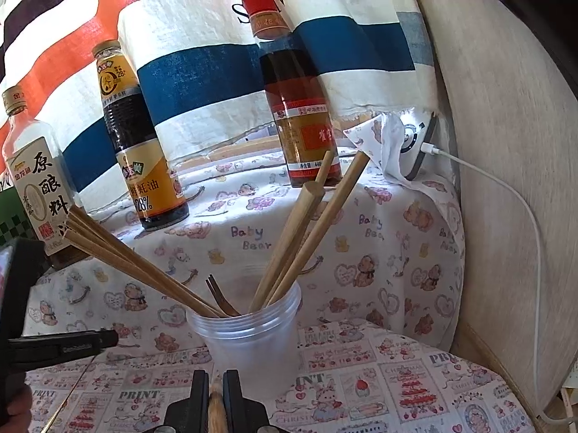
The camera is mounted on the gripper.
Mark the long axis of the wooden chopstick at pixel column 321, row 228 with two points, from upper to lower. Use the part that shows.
column 364, row 153 and column 273, row 302

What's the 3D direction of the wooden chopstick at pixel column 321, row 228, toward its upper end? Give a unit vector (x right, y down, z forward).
[0.43, -0.81, -0.39]

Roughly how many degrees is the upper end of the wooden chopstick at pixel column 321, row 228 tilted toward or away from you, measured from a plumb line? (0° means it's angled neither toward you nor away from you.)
Toward by 10 degrees.

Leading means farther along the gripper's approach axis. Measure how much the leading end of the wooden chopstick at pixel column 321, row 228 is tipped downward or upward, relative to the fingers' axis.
Down by 56 degrees.

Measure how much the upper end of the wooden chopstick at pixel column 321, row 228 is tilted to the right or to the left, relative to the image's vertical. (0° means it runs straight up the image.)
Right by 31 degrees.

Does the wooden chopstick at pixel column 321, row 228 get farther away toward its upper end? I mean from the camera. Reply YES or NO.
NO

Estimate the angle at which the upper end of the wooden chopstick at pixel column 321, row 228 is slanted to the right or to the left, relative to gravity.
Right by 36 degrees.

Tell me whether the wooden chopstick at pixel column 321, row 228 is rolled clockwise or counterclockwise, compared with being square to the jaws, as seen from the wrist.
CW.

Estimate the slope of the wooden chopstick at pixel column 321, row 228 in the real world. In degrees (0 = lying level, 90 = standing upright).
53 degrees.

